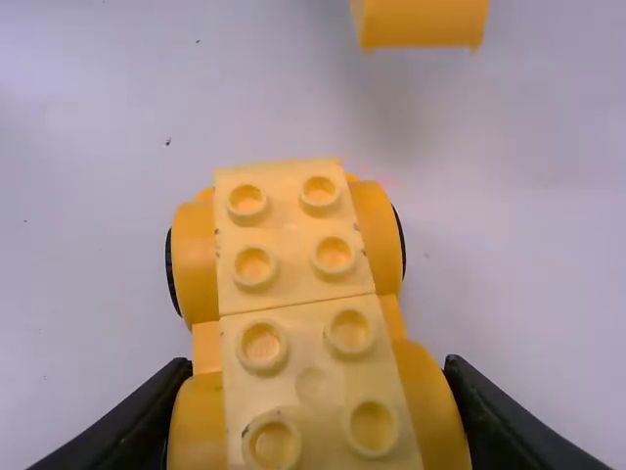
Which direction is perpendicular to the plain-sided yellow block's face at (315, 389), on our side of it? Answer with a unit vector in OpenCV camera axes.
(0.03, -0.52, -0.85)

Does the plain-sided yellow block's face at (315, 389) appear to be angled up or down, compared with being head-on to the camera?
up

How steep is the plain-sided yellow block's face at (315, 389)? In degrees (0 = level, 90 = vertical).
3 deg

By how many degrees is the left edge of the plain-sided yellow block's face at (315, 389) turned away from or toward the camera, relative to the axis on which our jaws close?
toward the camera by 3 deg

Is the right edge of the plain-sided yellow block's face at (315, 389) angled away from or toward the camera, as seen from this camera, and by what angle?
away from the camera by 2 deg

